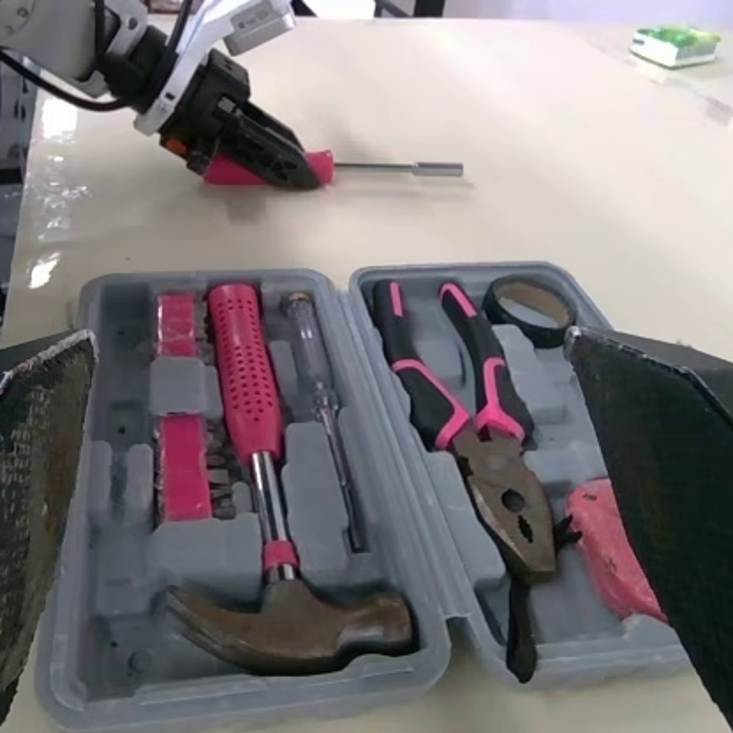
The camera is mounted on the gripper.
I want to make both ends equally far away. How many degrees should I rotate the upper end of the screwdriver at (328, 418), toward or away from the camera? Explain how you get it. Ends: upper (296, 292); lower (363, 552)
Axis, lower to upper (right, down, forward): x=-0.23, y=-0.71, z=0.67
Result: Turn it toward the camera by 40°
